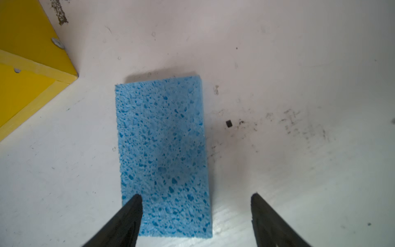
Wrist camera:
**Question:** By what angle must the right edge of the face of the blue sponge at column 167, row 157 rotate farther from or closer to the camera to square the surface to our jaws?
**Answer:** Turn it 7 degrees farther from the camera

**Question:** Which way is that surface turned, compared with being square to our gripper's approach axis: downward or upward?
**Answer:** Up

